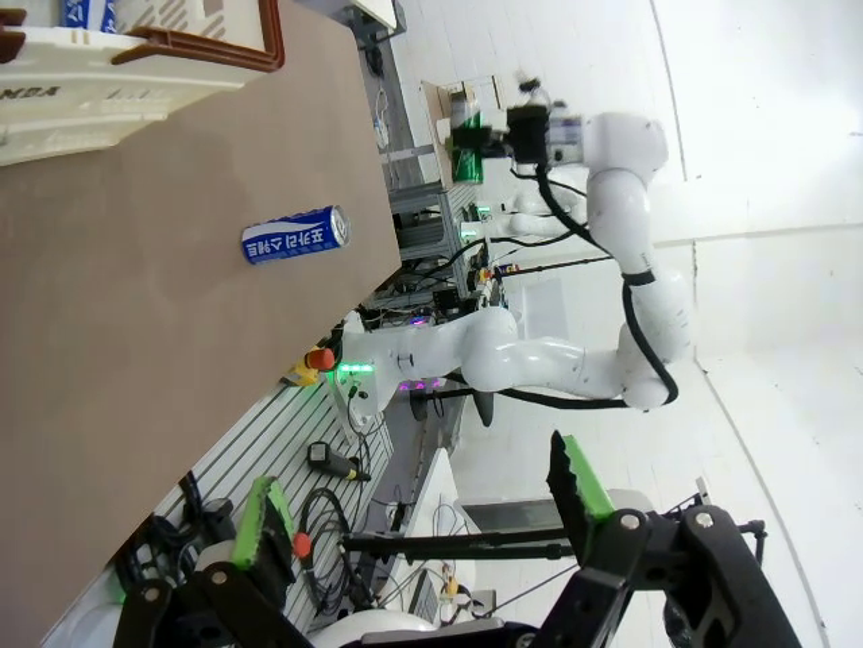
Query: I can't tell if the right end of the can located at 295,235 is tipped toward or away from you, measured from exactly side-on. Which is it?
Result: Toward.
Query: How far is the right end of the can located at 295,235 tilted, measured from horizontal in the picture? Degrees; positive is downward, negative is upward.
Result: -12
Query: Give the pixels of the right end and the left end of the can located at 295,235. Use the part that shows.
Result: 349,224 and 242,247
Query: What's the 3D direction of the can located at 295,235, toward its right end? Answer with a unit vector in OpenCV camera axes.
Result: [0.97, -0.12, -0.20]
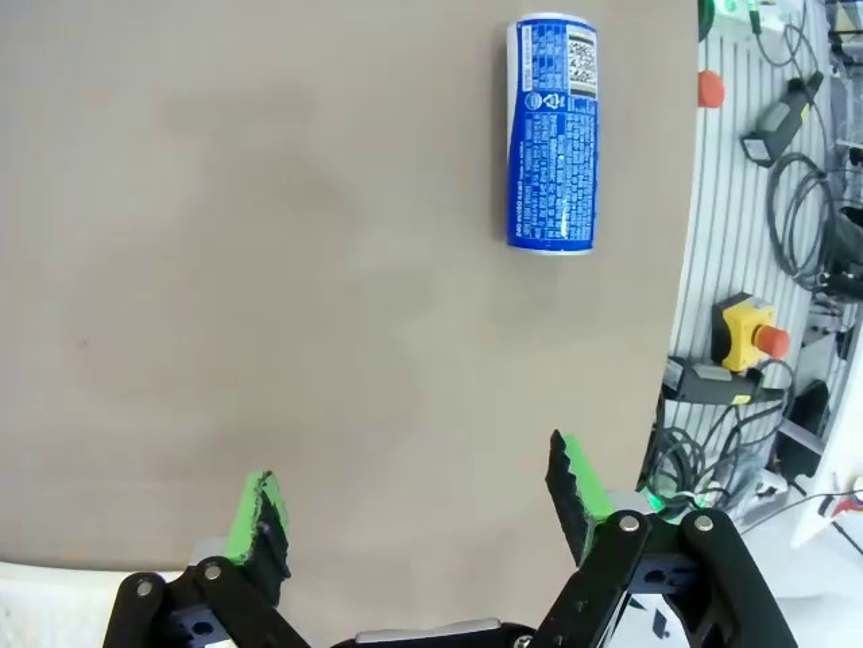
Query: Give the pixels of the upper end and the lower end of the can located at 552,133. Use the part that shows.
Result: 551,13 and 549,254
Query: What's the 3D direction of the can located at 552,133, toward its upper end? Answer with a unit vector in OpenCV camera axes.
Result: [0.00, -0.95, -0.30]
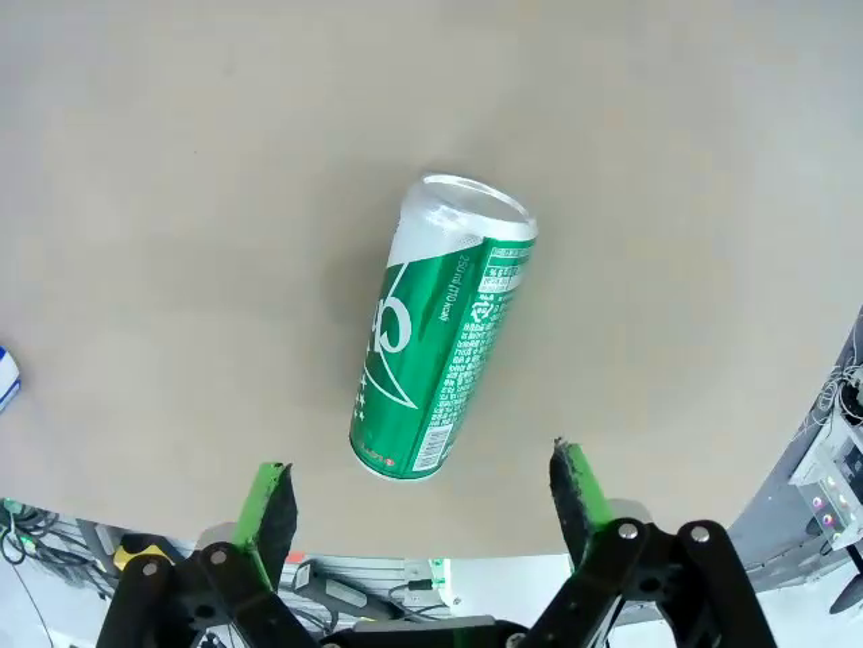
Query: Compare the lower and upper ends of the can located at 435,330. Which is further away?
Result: Lower.
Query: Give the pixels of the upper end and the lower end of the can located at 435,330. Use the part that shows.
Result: 480,182 and 390,478
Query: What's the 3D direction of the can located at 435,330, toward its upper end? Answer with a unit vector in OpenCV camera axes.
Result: [0.25, -0.85, -0.46]
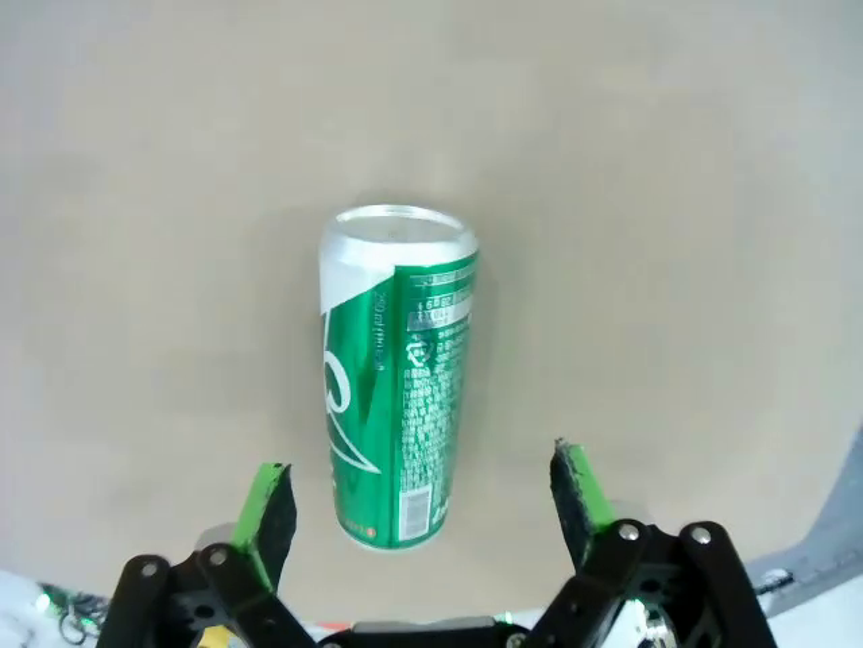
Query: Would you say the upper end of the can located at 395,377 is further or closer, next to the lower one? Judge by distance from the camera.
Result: Closer.
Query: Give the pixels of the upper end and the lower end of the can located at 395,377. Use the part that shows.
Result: 403,205 and 390,549
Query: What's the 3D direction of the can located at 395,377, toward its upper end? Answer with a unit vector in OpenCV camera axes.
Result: [0.07, -0.91, -0.41]
